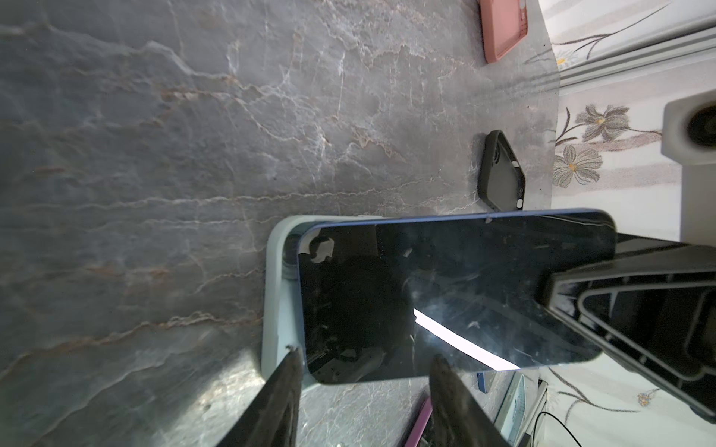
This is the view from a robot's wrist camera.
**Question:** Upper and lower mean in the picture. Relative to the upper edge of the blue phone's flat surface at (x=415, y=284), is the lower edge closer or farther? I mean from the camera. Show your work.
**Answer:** Normal (right, down, forward): [0.12, 0.10, -0.99]
Result: farther

